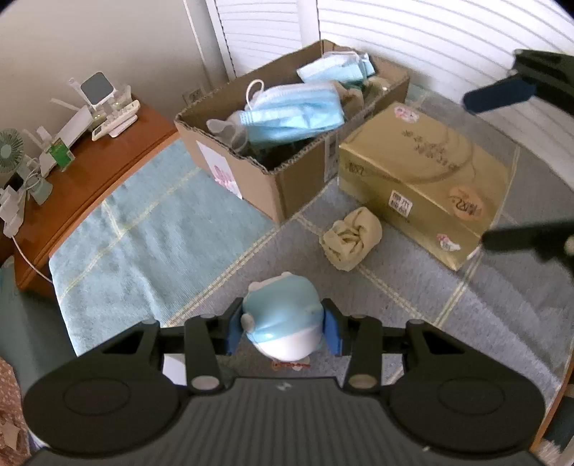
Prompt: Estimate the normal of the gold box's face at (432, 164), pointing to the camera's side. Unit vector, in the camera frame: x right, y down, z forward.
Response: x=-0.13, y=-0.48, z=-0.87

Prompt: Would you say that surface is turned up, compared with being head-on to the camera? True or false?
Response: true

